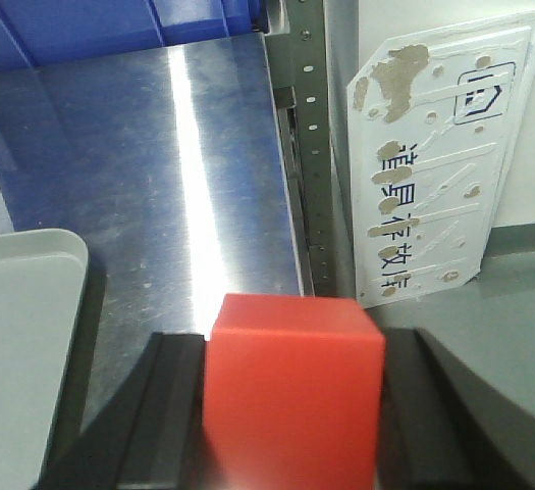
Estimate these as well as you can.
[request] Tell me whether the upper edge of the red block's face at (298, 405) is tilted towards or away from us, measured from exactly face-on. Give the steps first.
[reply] Normal (right, down, forward): (0.02, 0.14, -0.99)
Result: Towards us.
